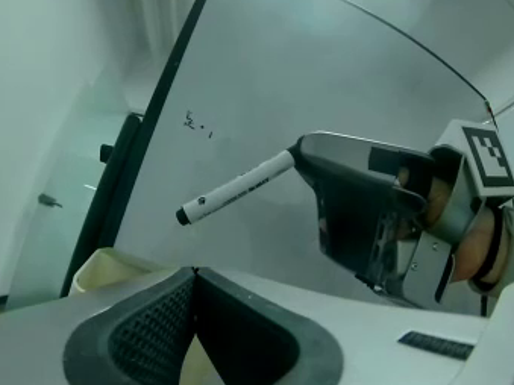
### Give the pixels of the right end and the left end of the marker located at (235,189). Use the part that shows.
(292,156) and (177,220)

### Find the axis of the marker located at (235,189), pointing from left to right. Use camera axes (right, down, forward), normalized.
(0.84, -0.49, 0.25)

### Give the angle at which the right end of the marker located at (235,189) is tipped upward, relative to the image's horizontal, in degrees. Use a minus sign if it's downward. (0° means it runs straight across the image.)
29

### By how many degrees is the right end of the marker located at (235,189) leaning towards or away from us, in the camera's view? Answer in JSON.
{"direction": "away", "degrees": 11}

